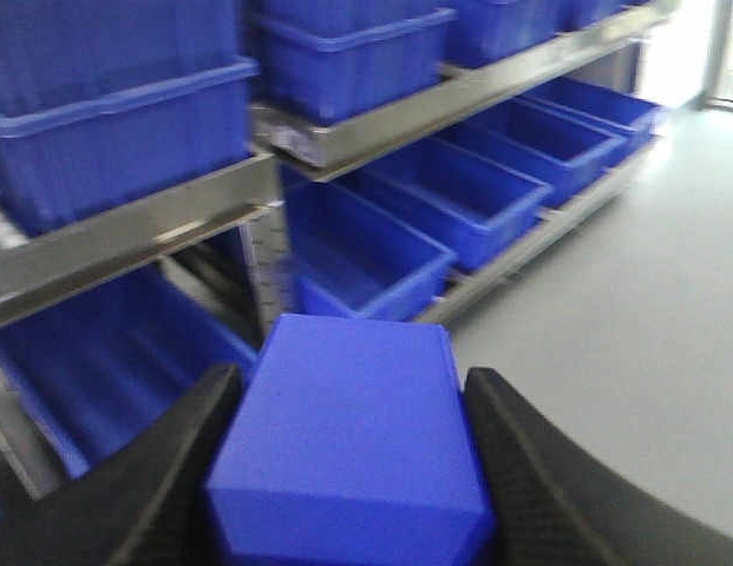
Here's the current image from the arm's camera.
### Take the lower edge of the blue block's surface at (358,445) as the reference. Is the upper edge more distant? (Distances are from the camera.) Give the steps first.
Normal (right, down, forward): [0.04, -0.93, -0.37]
Result: yep

